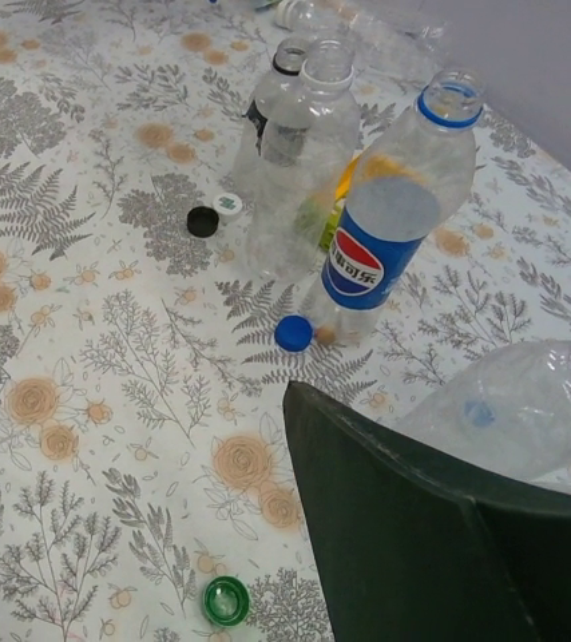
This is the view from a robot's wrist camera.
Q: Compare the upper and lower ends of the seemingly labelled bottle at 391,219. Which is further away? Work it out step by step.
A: Ends: upper 472,72; lower 322,341
Axis, lower to upper (right, down, forward): (0.24, -0.57, -0.78)
Result: lower
